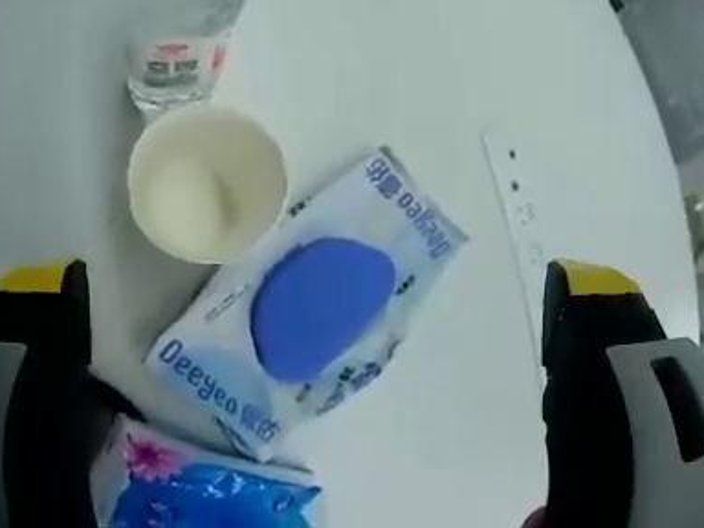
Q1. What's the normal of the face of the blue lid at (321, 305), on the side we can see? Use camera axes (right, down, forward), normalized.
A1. [0.47, 0.08, -0.88]

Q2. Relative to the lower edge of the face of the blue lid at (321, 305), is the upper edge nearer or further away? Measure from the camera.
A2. nearer

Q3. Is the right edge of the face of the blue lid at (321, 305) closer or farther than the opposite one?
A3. farther

